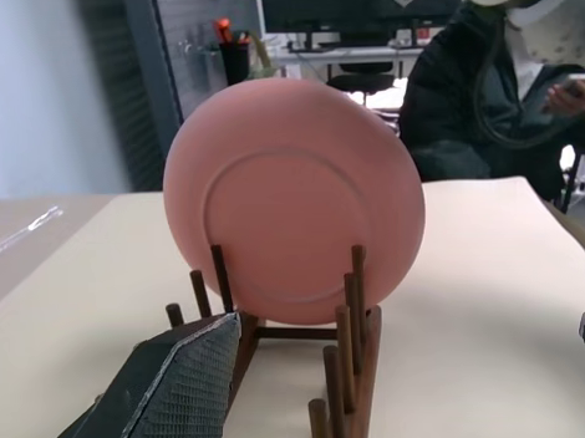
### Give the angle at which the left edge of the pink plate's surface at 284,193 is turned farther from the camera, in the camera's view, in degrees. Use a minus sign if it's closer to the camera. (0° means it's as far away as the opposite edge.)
14

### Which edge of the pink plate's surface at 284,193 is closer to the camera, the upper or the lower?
The upper edge

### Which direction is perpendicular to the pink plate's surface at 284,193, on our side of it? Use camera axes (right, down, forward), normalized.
[-0.20, 0.41, -0.89]

